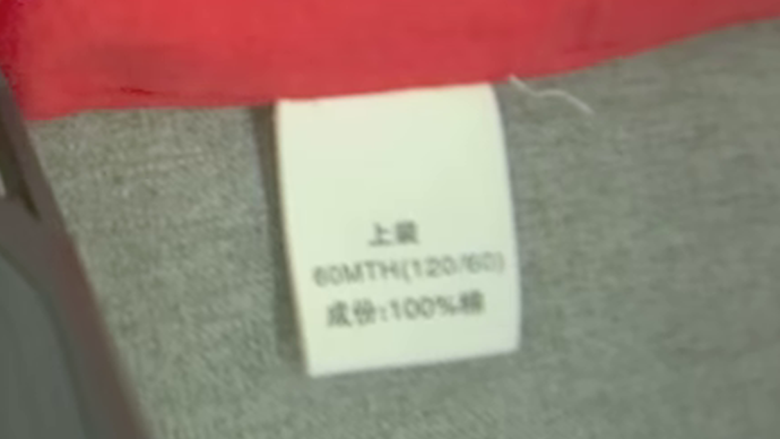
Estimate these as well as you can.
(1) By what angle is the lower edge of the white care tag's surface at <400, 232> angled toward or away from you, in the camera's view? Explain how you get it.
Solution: Normal (right, down, forward): x=0.50, y=0.08, z=-0.86
Result: Away by 6°
